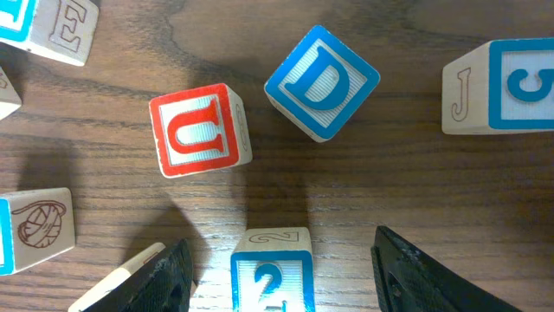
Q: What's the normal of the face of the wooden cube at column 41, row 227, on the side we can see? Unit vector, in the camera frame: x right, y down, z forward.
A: x=0.99, y=-0.10, z=-0.05
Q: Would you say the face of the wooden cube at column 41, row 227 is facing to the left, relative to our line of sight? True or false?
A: false
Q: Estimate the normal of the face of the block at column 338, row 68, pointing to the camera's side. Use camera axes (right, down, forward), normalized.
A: x=-0.05, y=0.01, z=-1.00
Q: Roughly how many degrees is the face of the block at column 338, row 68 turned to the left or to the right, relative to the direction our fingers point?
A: left by 4°
